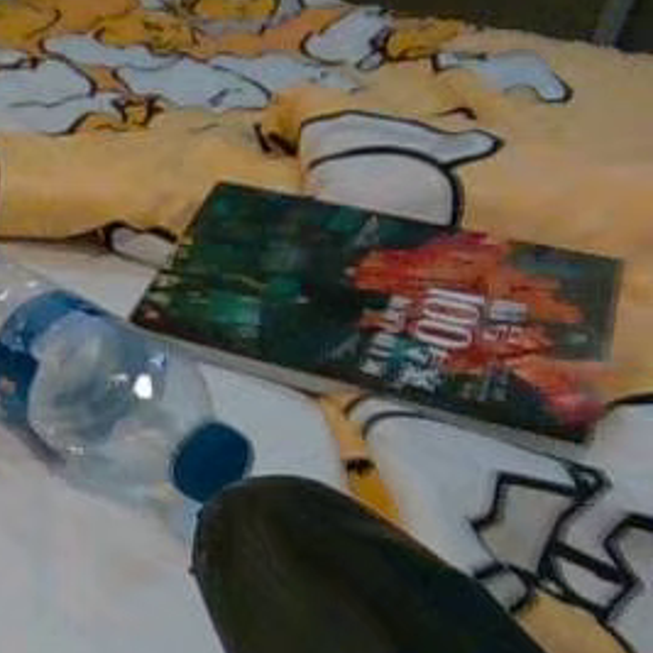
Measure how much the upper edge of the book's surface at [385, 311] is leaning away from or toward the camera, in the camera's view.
away from the camera by 53°
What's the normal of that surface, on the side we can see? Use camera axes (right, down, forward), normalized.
[0.16, -0.78, -0.61]
